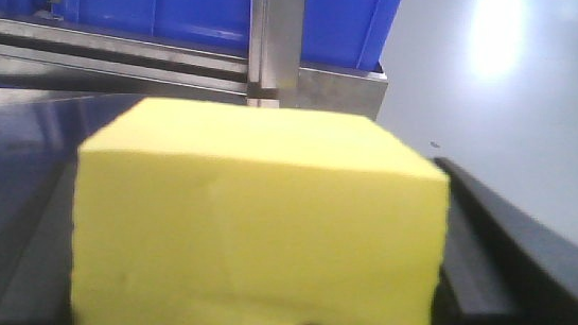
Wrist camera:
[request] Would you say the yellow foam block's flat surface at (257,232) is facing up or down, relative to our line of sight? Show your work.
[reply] Normal (right, down, forward): (0.09, 0.44, -0.89)
Result: down
